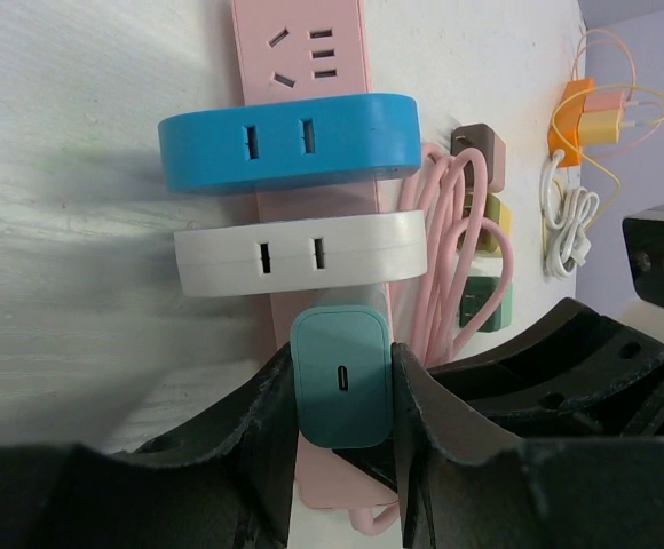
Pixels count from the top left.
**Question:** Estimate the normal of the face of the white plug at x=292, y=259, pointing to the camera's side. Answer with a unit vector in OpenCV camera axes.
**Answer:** x=-0.12, y=0.21, z=-0.97

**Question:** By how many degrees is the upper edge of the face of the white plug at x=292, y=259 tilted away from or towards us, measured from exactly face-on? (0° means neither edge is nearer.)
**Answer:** 10° towards

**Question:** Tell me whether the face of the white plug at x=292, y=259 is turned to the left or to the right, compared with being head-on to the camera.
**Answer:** Left

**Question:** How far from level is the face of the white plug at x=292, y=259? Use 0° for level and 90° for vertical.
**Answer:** 57°

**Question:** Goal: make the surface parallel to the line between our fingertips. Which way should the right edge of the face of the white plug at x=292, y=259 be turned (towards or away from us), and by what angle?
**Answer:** Turn it 2° away from us

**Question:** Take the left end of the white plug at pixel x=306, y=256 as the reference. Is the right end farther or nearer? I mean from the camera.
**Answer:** Nearer

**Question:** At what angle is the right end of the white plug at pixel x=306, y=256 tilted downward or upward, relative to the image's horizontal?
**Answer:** 6° up

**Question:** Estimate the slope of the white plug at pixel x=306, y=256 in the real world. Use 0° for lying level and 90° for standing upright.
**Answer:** 56°

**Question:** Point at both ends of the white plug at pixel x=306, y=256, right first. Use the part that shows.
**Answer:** x=426, y=243 and x=177, y=270

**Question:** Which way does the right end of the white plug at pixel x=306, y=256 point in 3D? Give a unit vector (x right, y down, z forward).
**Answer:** x=0.99, y=-0.10, z=-0.13

